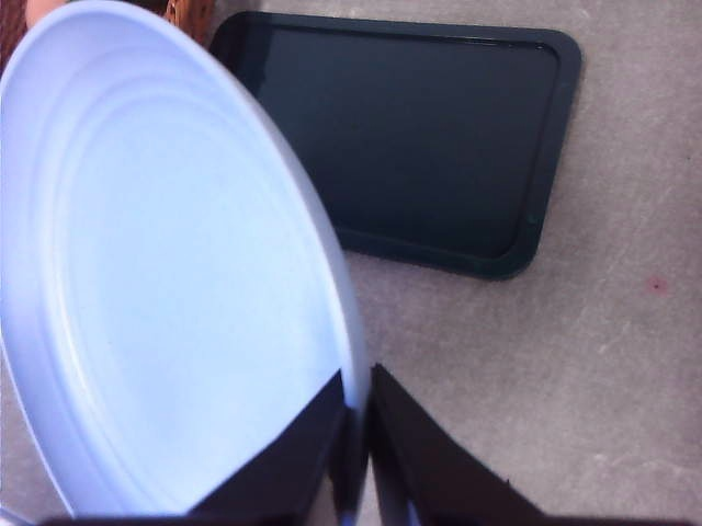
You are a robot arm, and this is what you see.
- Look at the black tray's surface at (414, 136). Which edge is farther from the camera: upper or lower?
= the upper edge
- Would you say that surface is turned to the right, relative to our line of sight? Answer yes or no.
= no
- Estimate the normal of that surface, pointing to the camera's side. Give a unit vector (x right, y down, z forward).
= x=-0.29, y=-0.24, z=-0.93
